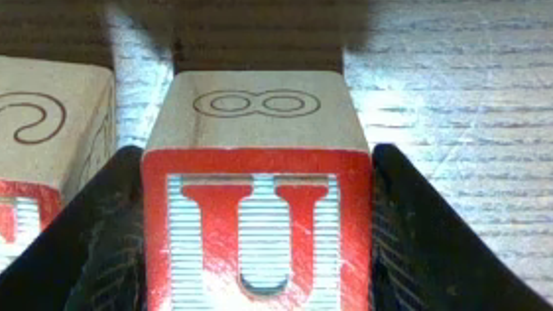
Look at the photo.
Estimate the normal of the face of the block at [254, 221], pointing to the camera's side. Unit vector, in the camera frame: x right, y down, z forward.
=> x=0.01, y=0.39, z=-0.92
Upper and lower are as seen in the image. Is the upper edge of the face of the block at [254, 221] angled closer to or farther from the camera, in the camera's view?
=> Closer to the camera.
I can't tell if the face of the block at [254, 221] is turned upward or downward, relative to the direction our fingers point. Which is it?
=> Upward.
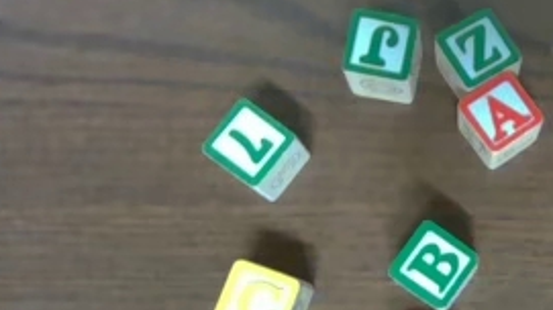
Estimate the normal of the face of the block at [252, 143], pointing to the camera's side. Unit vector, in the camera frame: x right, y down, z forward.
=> x=-0.25, y=-0.24, z=-0.94
